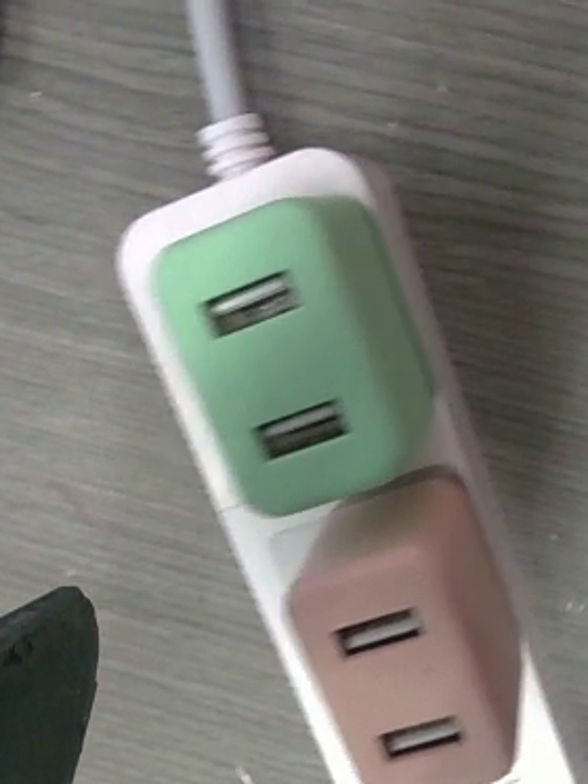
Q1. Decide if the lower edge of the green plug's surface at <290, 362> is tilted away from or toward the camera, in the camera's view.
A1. Away

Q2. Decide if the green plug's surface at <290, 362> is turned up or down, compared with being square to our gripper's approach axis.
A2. Up

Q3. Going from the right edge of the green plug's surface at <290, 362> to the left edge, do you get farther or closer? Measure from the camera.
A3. Farther

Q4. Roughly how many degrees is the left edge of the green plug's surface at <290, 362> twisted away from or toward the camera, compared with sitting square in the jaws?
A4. Away by 8°

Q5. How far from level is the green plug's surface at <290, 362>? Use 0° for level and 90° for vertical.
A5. 1°

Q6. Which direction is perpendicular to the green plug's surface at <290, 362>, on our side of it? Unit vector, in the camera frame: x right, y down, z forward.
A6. (-0.22, 0.20, -0.95)

